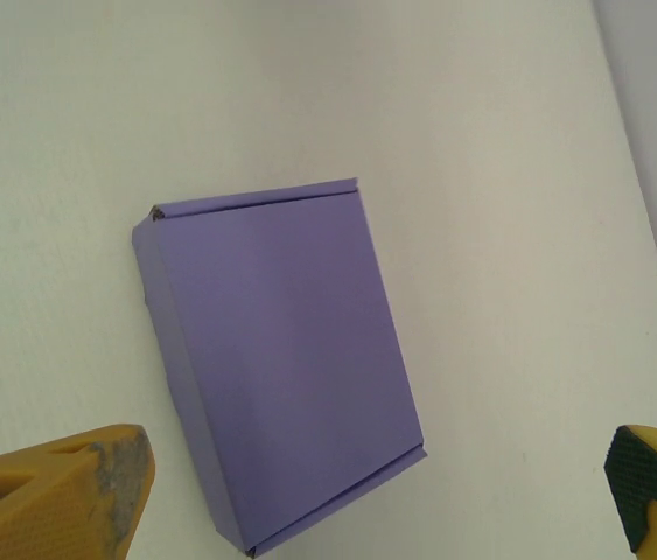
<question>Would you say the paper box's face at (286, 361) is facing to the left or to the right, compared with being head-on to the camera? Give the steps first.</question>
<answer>Normal (right, down, forward): (0.48, -0.13, -0.87)
Result: right</answer>
